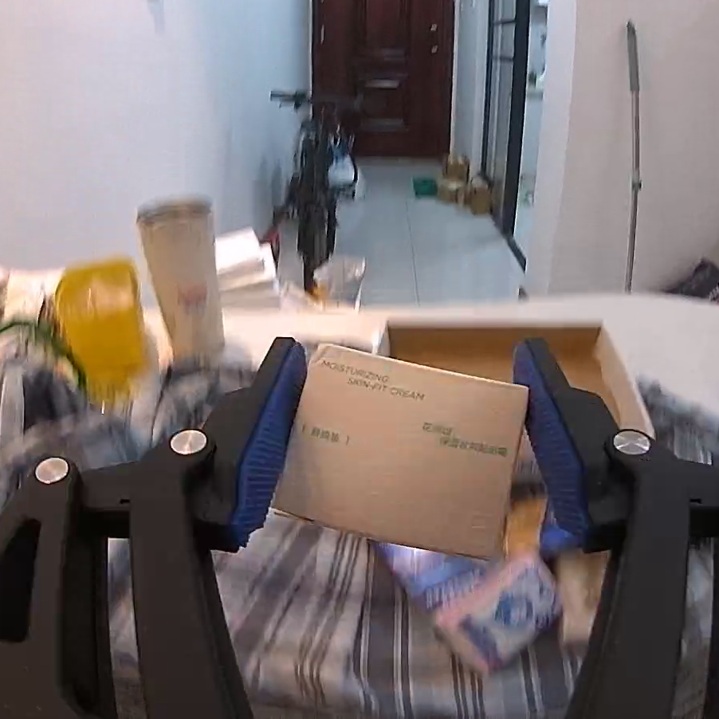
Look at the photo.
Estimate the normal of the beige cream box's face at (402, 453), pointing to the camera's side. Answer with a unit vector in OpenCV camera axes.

x=-0.10, y=-0.21, z=-0.97

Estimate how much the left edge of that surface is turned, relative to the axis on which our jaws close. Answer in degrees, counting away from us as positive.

1

